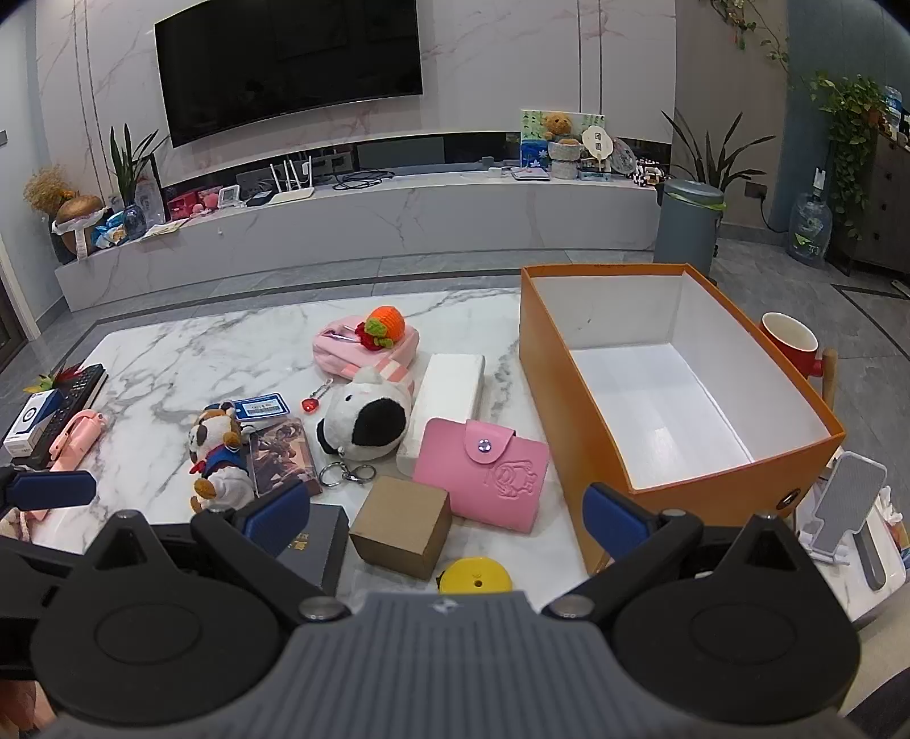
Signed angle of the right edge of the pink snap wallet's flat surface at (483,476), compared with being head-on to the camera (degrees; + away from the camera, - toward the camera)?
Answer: -6
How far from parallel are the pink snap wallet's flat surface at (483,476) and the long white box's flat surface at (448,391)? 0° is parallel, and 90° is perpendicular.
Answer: 42 degrees
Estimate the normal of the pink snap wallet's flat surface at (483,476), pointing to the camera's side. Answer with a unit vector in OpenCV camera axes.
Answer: (-0.18, -0.16, -0.97)
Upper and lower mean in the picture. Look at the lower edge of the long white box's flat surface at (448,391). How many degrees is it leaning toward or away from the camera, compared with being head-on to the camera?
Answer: Toward by 49 degrees
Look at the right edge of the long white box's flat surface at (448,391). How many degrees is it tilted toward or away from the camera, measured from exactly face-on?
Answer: Toward by 7 degrees
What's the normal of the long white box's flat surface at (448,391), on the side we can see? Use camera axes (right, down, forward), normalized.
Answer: (-0.07, -0.78, -0.62)
